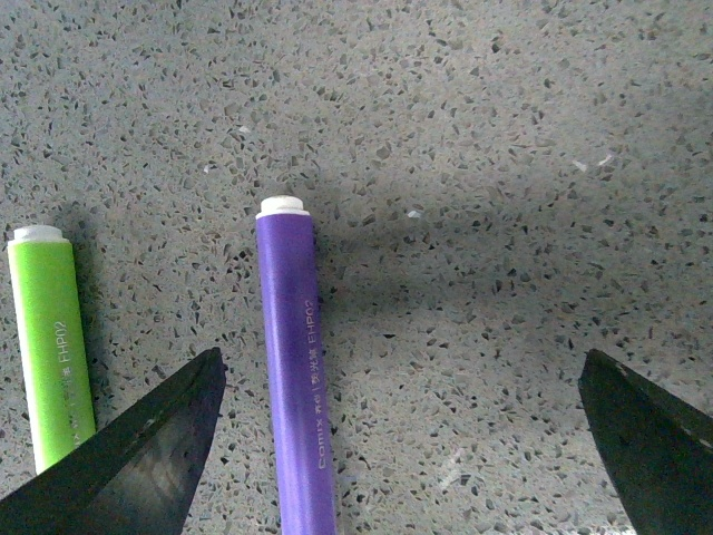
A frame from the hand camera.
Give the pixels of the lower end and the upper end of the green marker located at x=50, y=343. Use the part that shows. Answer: x=68, y=464 and x=34, y=225
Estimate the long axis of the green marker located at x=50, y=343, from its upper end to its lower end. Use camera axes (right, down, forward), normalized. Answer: (0.14, 0.99, -0.02)
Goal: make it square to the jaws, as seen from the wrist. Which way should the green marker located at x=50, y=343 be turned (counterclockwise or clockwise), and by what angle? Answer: Turn it 11 degrees clockwise
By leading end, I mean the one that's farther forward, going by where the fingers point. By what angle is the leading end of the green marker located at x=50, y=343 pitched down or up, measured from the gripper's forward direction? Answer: 60 degrees up
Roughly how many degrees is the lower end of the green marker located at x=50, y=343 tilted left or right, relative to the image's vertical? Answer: 8 degrees right
